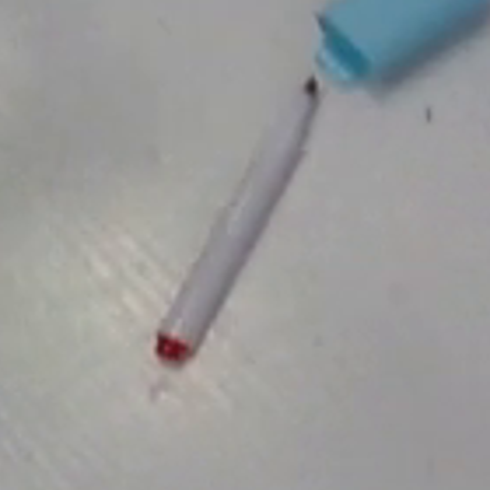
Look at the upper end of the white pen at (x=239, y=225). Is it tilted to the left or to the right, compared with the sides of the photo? Right
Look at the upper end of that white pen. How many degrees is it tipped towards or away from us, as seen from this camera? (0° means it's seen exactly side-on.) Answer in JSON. {"direction": "away", "degrees": 19}
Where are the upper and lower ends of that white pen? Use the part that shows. (x=318, y=80) and (x=165, y=361)
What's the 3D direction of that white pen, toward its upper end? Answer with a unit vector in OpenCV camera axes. (0.42, -0.86, 0.31)
